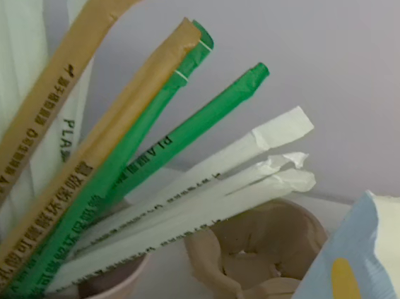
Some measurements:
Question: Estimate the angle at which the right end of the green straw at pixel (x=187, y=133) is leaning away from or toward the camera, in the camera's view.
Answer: 24 degrees toward the camera

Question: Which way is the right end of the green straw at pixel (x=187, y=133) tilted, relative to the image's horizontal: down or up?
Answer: up

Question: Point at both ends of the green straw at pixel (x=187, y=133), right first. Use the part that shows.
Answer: (x=267, y=68) and (x=94, y=207)

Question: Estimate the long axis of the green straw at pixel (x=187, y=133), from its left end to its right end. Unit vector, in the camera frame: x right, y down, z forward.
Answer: [0.67, -0.63, -0.40]

